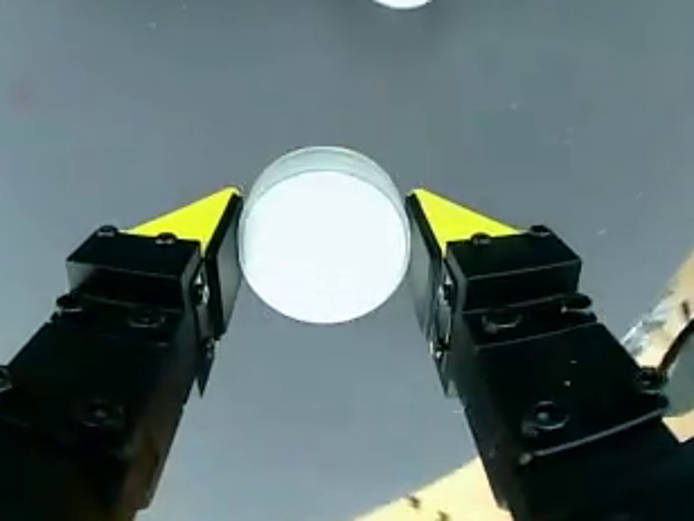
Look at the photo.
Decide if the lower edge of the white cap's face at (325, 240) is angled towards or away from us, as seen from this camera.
Away
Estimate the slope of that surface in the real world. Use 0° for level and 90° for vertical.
4 degrees
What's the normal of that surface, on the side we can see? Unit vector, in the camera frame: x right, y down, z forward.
[0.03, 0.32, -0.95]
